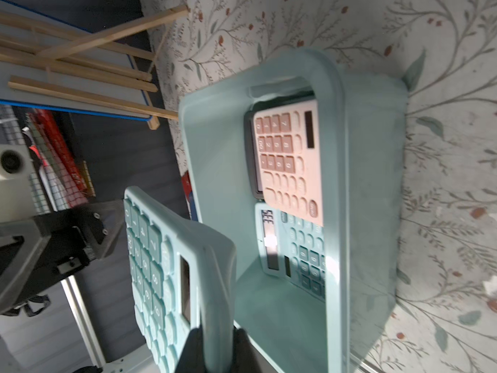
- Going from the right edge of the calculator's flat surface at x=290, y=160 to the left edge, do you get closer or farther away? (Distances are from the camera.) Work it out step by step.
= Normal (right, down, forward): [-0.83, 0.26, -0.49]
Result: farther away
